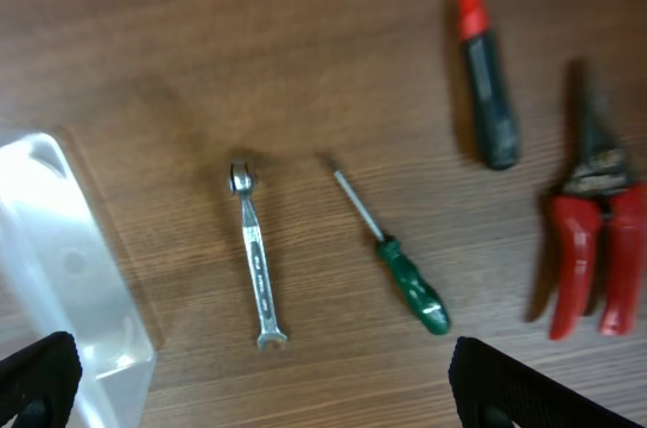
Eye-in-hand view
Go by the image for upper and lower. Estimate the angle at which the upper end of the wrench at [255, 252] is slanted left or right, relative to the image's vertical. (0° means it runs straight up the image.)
Left by 10 deg
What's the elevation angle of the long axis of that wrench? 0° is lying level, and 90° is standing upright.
14 deg
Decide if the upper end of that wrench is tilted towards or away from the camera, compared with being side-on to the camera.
Towards the camera
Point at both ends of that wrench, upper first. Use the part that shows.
[238, 160] and [272, 347]
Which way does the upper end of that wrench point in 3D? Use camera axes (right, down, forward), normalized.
(-0.07, -0.88, -0.46)
